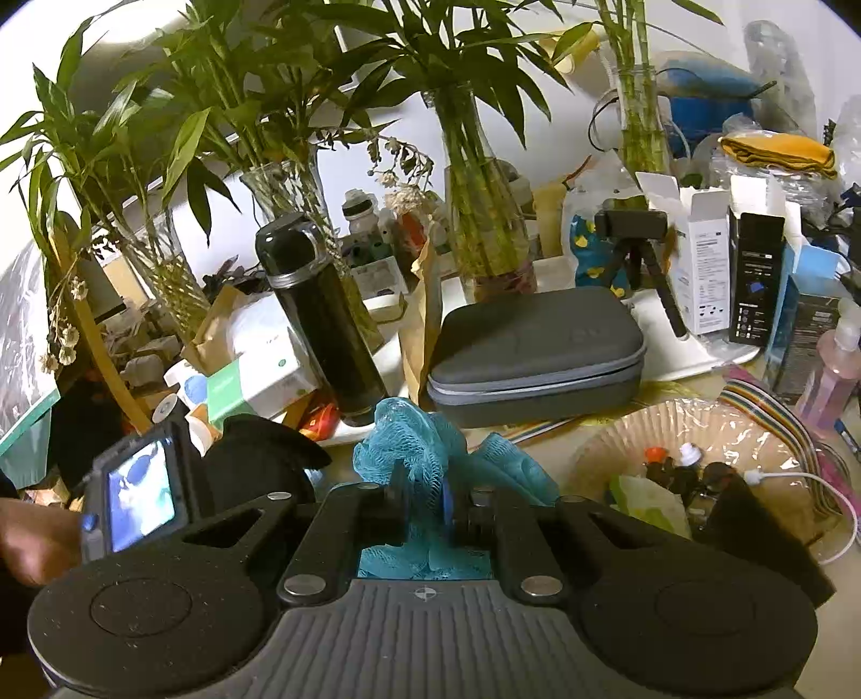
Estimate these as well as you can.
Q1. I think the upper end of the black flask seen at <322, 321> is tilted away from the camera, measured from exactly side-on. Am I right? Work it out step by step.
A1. Ends: upper <274, 220>; lower <374, 421>
Axis, lower to upper (right, down, forward): (-0.25, -0.76, -0.60)
Result: No.

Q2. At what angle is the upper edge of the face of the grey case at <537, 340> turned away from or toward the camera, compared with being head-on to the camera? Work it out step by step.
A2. Normal (right, down, forward): (-0.28, -0.79, -0.55)
Result: 54 deg away.

